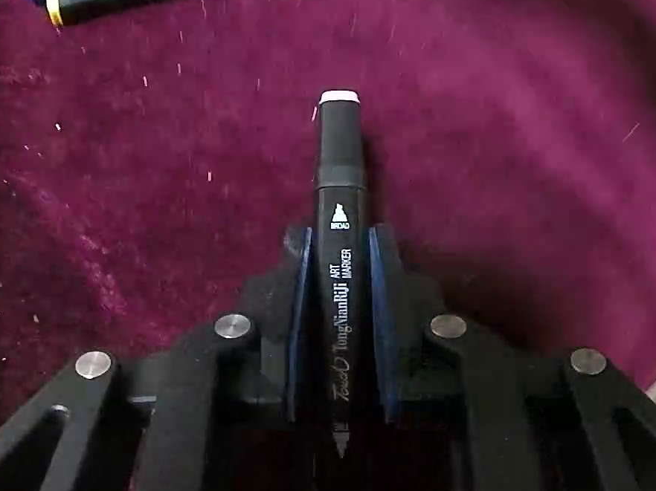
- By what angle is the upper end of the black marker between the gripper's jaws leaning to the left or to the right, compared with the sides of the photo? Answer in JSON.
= {"direction": "left", "degrees": 1}
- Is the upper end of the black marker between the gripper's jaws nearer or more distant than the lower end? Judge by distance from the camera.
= More distant.
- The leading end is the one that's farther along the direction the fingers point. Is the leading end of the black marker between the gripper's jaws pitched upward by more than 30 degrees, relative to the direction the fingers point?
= Yes.
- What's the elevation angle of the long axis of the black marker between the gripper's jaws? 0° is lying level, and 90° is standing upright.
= 1 degree.
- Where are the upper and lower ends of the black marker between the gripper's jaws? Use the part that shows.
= (x=339, y=90) and (x=346, y=457)
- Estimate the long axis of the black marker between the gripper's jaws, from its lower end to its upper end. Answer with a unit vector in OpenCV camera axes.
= x=0.00, y=-0.94, z=0.33
